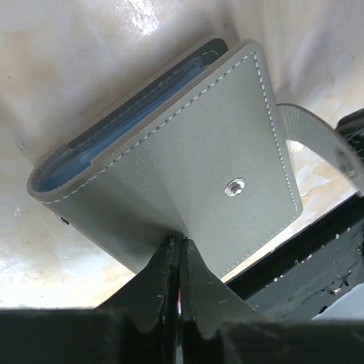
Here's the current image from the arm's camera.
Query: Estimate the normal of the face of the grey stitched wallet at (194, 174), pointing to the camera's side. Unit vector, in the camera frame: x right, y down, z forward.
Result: (0.48, 0.57, -0.67)
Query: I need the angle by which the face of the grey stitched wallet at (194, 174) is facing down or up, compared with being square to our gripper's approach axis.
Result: 7° up
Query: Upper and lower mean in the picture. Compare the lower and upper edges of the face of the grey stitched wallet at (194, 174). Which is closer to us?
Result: Upper
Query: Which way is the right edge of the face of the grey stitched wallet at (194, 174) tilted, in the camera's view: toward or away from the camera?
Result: Away
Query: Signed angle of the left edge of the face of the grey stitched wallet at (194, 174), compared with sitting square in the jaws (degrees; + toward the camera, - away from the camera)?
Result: 28
